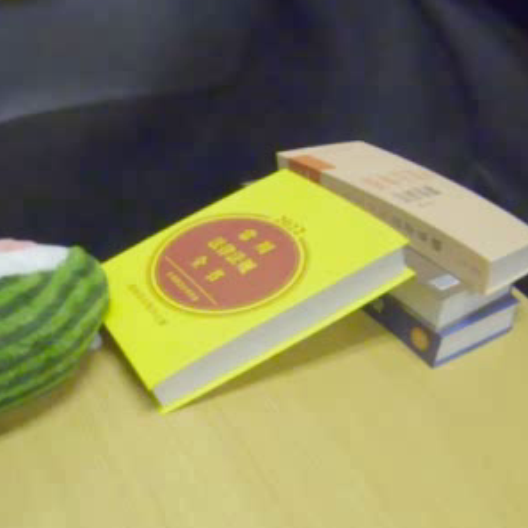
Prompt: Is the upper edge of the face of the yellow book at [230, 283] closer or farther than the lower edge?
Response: Farther.

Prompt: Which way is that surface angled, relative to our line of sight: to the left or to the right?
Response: Left.

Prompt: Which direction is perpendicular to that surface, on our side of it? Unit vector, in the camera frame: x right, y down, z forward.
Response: (-0.22, -0.74, -0.64)

